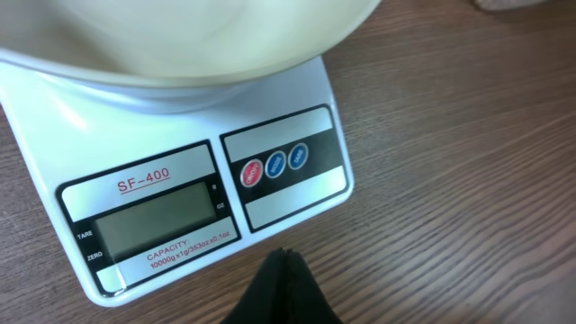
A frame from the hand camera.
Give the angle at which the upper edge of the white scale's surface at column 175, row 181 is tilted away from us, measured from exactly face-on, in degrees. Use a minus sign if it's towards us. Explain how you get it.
Normal (right, down, forward): x=0.41, y=0.06, z=-0.91
Result: -7
